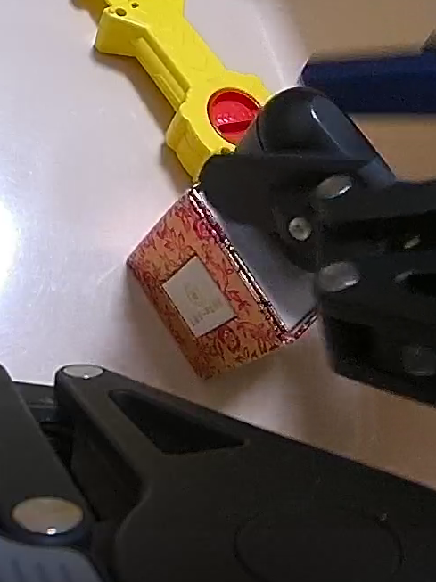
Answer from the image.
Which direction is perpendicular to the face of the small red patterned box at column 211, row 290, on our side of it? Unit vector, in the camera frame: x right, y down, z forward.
x=-0.66, y=0.46, z=-0.59
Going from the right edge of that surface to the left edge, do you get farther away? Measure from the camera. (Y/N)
Y
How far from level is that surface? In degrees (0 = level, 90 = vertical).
85 deg.
